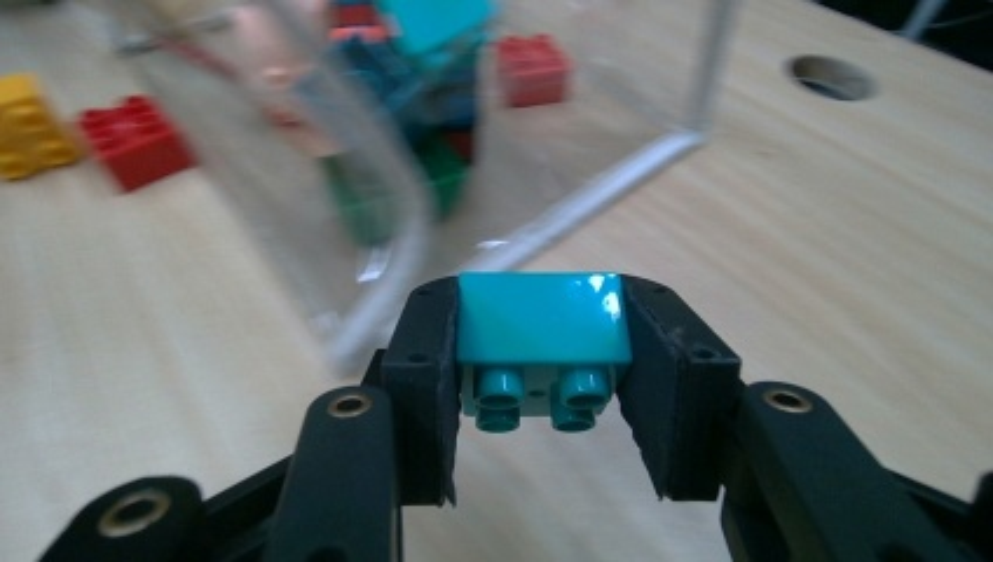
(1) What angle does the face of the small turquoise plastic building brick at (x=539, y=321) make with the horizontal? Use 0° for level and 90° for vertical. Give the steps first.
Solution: Normal (right, down, forward): [0.01, -0.51, -0.86]
Up: [0.05, -0.61, -0.79]
Result: 7°
